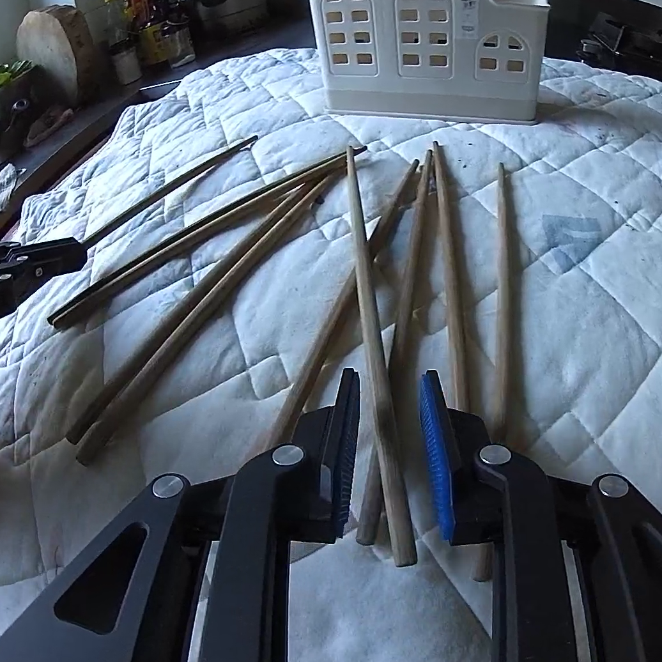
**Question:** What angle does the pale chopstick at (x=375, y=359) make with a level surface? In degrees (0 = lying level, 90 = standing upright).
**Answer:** 1°

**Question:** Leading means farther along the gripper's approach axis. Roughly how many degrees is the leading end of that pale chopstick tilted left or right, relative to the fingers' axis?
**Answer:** left by 9°

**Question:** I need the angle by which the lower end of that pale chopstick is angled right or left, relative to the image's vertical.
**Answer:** right by 8°

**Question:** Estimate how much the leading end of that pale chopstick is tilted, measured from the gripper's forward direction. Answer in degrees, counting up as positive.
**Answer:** 33

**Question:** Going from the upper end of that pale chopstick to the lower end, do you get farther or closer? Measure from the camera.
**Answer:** closer

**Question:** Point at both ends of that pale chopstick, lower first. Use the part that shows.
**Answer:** (x=405, y=565) and (x=348, y=149)

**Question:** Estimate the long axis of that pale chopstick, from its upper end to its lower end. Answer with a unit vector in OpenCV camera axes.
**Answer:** x=0.04, y=0.81, z=-0.58

